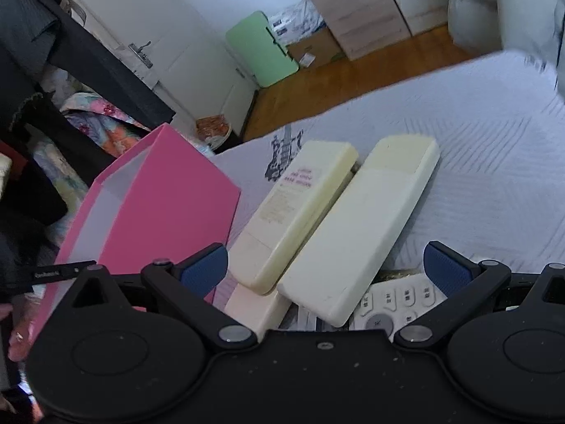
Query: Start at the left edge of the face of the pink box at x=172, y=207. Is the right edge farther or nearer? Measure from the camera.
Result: Farther
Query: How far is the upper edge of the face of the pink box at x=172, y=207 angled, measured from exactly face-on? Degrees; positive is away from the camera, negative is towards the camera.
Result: 17
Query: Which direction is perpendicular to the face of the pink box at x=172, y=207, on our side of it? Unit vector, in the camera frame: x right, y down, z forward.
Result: x=0.78, y=-0.26, z=-0.57
